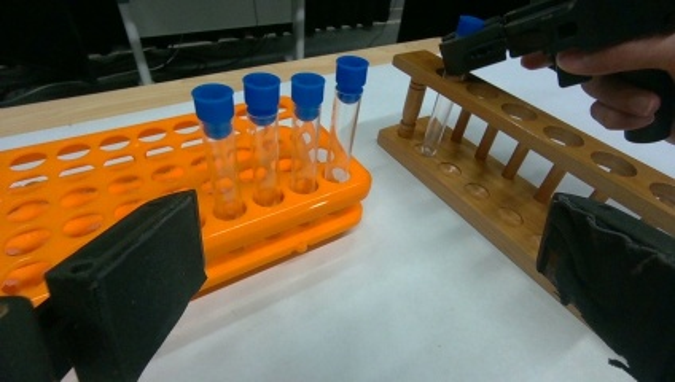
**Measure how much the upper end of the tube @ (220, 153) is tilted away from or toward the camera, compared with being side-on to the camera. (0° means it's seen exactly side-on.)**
40° toward

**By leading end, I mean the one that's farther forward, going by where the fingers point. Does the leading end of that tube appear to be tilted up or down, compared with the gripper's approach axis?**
Down

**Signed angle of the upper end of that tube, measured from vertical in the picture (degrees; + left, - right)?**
7

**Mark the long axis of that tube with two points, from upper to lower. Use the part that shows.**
(211, 83) and (229, 219)

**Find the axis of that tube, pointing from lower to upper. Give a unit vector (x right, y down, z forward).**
[0.13, -0.71, -0.69]

